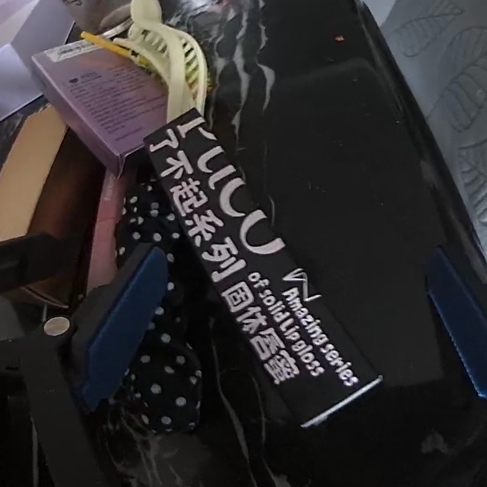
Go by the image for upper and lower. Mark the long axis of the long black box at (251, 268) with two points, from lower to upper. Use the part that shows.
(341, 409) and (173, 119)
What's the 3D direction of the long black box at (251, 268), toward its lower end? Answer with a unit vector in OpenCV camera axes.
(0.43, 0.77, -0.46)
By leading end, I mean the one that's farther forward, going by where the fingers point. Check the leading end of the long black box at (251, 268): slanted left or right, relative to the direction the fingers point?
Left.
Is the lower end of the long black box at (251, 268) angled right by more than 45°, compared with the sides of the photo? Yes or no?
No.
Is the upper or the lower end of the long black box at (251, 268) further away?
Upper.
